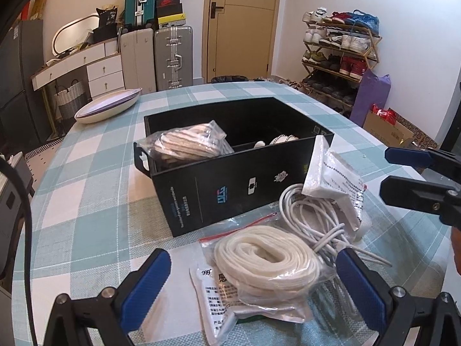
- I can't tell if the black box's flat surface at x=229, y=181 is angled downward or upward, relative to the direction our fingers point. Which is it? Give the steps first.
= Normal (right, down, forward): [0.41, 0.57, -0.71]
Fingers: [0.11, -0.17, 0.98]
Result: Down.
